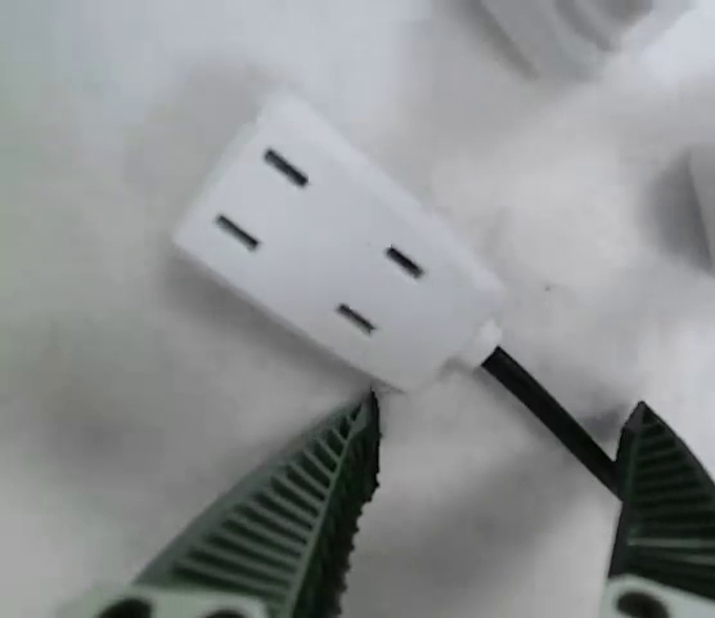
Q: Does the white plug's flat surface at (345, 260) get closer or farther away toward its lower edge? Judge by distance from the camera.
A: farther away
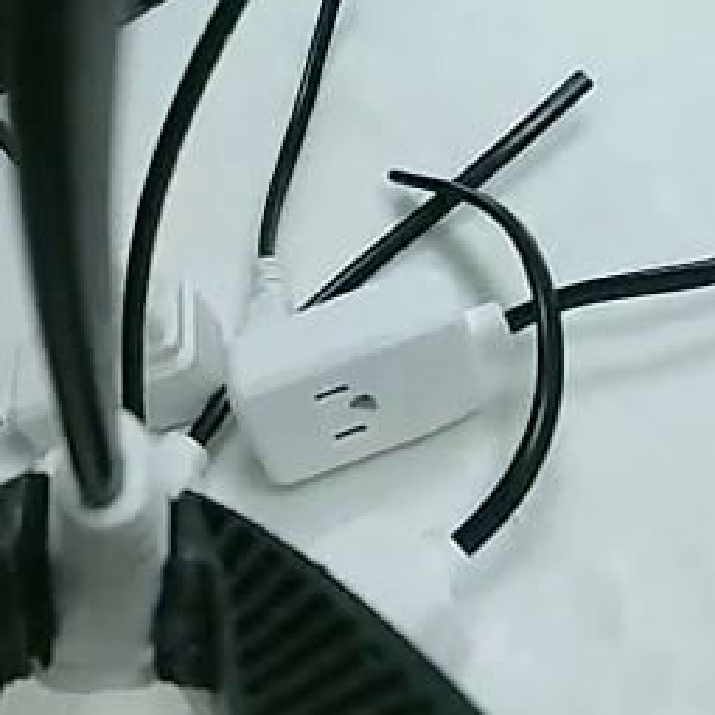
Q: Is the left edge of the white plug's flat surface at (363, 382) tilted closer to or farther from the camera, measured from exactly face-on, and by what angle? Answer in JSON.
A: {"direction": "closer", "degrees": 6}
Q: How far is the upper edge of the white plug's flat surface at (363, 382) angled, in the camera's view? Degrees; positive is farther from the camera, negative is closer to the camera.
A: -29
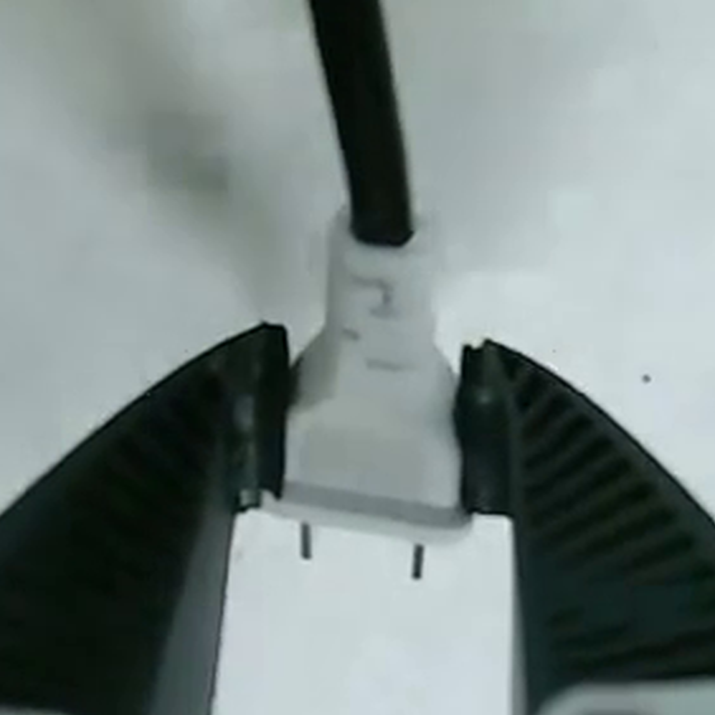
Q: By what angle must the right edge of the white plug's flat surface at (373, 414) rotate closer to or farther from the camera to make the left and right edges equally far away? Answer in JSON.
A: {"turn": "farther", "degrees": 3}
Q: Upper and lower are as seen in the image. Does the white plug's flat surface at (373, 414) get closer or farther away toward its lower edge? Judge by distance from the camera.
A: farther away
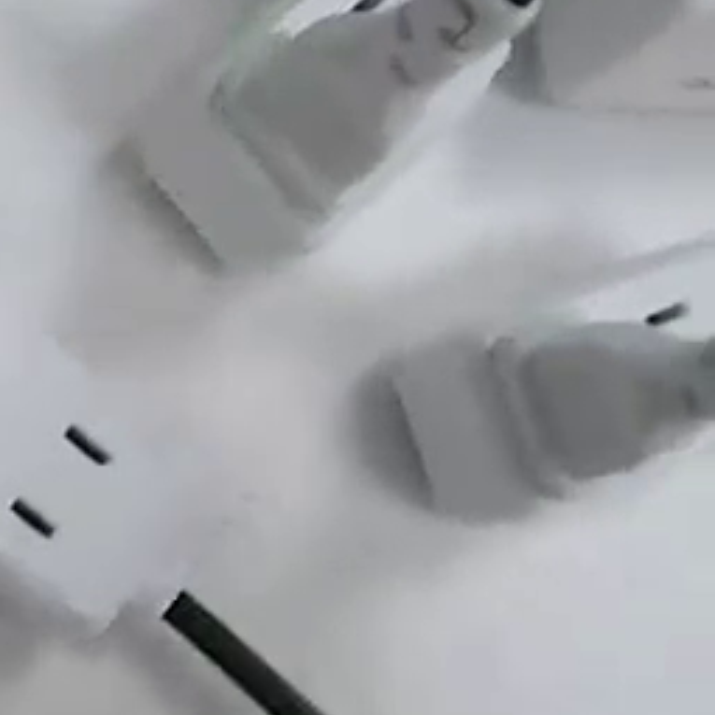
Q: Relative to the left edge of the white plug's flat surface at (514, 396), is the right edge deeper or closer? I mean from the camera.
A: deeper
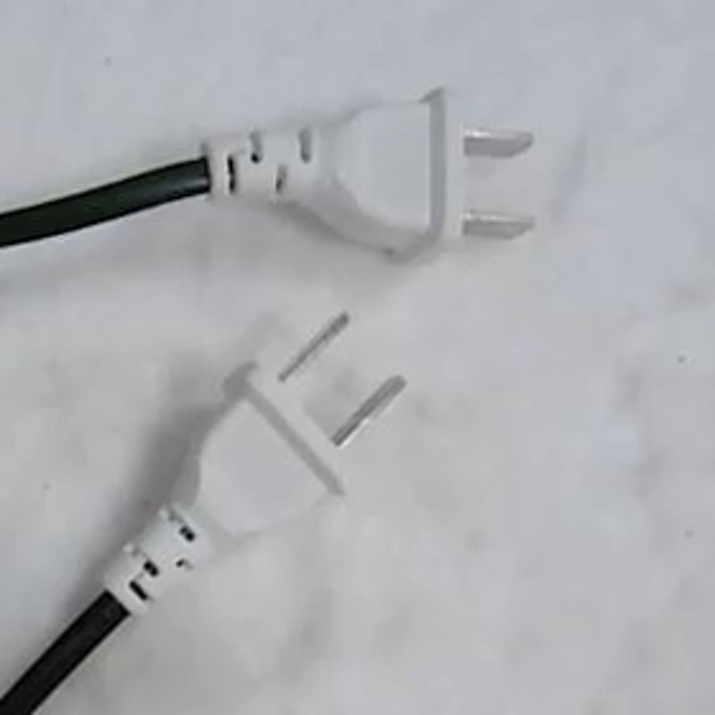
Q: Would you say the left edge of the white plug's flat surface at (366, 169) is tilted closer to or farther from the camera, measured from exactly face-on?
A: closer
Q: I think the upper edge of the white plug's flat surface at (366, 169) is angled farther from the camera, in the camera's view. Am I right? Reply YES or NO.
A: YES
